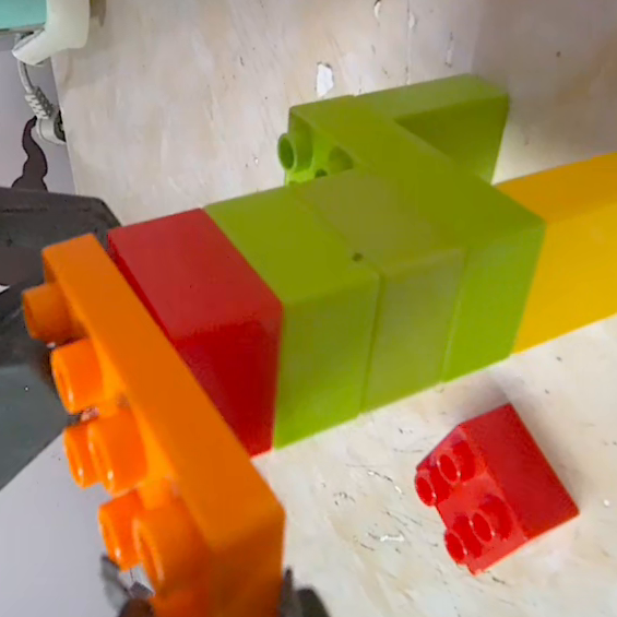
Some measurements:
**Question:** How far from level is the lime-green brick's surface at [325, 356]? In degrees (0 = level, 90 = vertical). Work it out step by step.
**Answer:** Normal (right, down, forward): x=0.51, y=0.51, z=-0.70
Up: x=-0.85, y=0.25, z=-0.47
Result: 89°.

